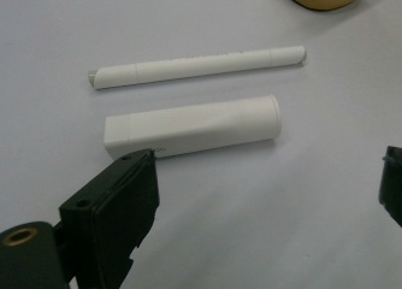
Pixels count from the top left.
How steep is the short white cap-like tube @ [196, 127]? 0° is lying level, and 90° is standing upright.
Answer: 1 deg
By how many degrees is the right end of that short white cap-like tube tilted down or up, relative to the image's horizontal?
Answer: 7 deg up
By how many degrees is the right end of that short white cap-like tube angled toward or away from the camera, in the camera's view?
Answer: 1 deg toward
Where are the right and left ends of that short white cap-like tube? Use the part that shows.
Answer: [280, 118] and [103, 138]
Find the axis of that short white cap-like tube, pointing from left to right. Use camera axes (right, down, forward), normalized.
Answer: [0.99, -0.13, 0.00]
